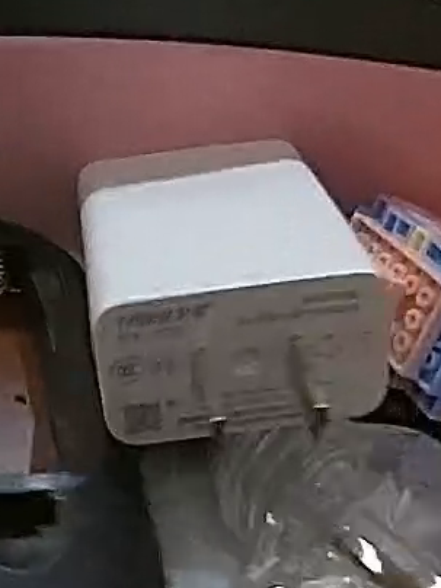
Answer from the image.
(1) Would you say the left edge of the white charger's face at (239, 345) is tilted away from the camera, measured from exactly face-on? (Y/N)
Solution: N
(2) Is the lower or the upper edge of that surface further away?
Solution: the lower edge
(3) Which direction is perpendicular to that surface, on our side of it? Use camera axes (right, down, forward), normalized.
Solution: x=0.23, y=0.42, z=-0.88
